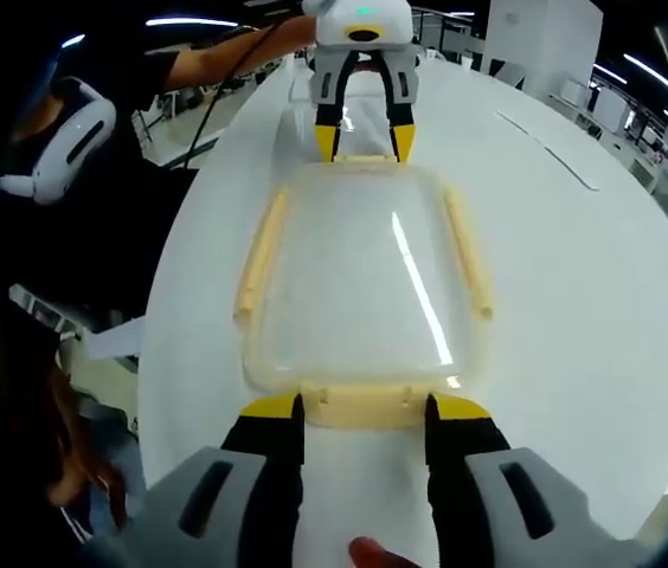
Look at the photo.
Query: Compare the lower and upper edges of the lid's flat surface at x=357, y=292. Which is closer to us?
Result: lower
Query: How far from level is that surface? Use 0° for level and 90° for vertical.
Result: 0 degrees
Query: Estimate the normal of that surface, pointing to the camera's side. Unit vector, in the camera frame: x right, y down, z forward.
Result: (-0.10, -0.54, -0.84)
